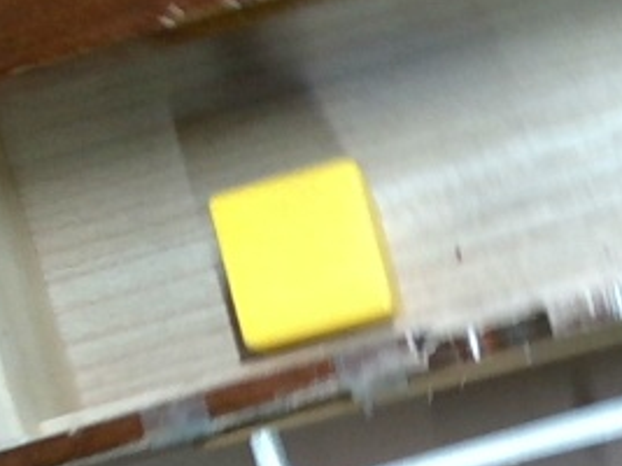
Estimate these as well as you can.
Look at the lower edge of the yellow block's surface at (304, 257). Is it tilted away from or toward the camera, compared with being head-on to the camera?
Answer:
toward
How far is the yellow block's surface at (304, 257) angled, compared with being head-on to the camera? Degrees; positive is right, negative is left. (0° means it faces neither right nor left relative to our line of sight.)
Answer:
-13
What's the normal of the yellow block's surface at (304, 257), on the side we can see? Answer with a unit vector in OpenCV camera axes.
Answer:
(-0.21, -0.21, -0.96)
